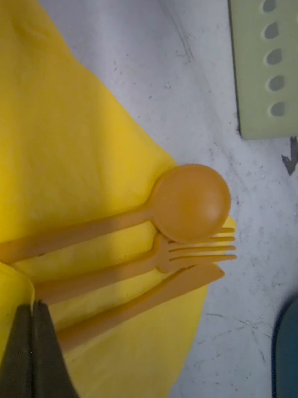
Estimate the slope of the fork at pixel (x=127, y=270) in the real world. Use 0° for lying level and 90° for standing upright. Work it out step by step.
Ends: left (x=36, y=296); right (x=239, y=238)
Axis, right to left (right, down, forward): [-0.67, 0.12, -0.73]
Up: [0.75, 0.04, -0.66]
Result: 0°
